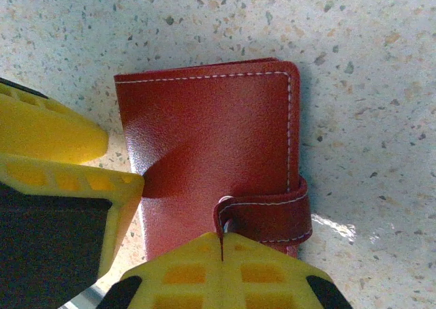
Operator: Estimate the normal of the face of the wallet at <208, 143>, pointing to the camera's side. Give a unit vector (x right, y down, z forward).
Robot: x=-0.40, y=0.30, z=-0.87
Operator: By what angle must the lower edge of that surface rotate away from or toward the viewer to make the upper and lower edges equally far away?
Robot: Turn it toward the viewer by 17°.
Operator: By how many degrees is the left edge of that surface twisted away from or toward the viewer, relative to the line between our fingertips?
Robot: Away from the viewer by 23°.
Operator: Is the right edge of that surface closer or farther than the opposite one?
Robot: Closer.
